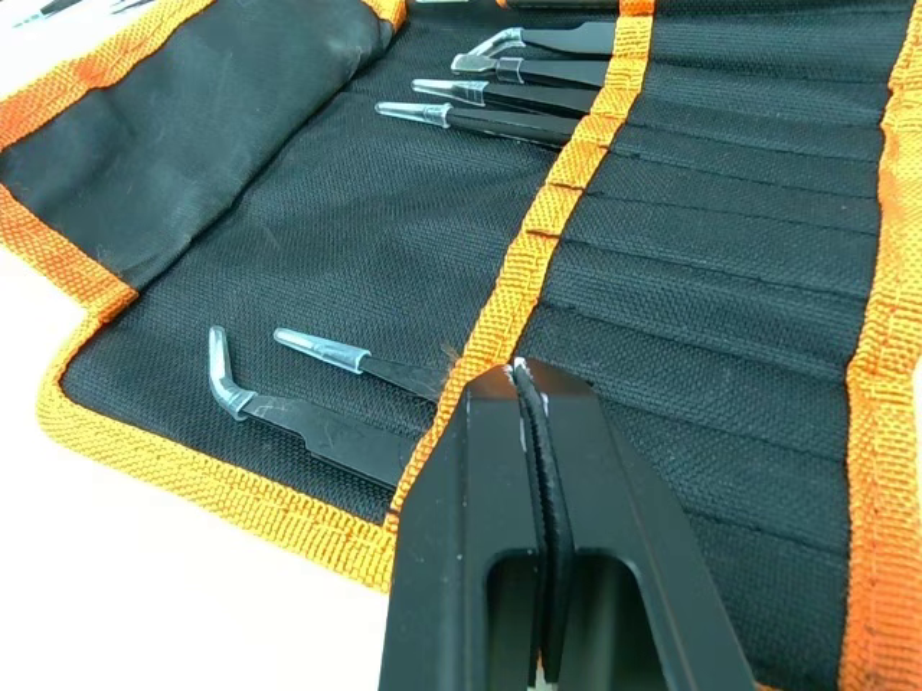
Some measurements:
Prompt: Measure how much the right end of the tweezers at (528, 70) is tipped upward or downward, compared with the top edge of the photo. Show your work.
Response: Ends: right (606, 77); left (451, 63)
Result: Downward by 5 degrees

